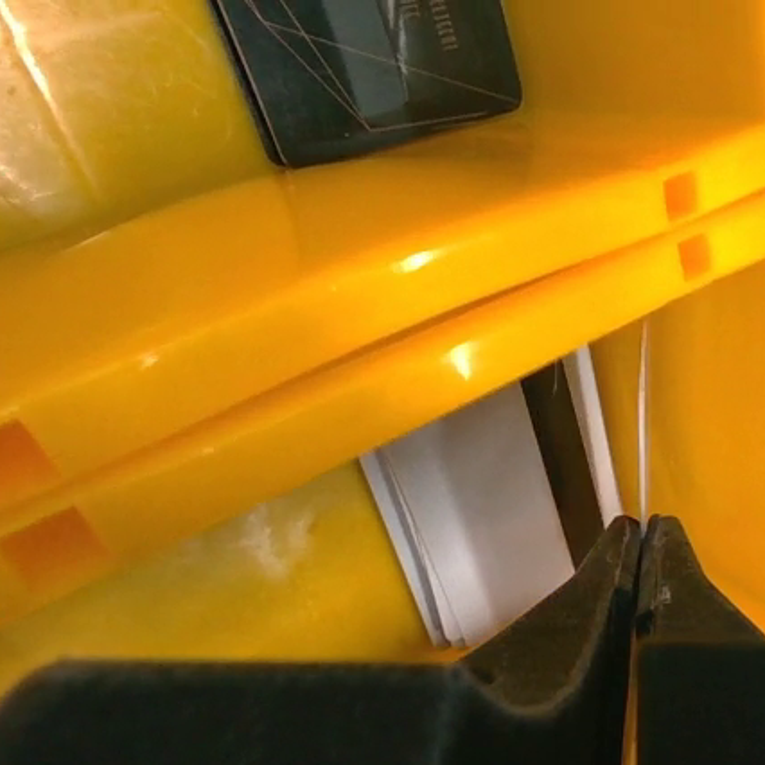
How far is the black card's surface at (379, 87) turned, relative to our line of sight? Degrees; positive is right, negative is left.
21
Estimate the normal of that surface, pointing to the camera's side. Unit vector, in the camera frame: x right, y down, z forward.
x=0.36, y=0.23, z=-0.90
